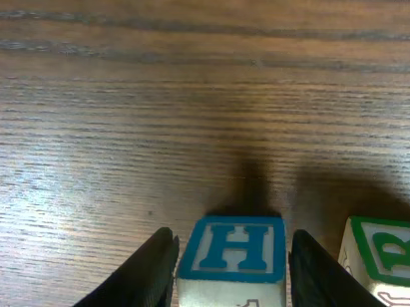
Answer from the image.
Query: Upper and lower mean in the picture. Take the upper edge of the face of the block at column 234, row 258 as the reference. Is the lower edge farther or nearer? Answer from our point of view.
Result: nearer
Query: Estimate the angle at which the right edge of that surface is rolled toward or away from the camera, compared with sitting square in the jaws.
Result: toward the camera by 2°
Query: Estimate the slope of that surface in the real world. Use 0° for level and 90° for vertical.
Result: 89°
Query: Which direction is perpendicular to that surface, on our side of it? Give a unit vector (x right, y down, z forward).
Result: (-0.06, -0.92, -0.38)
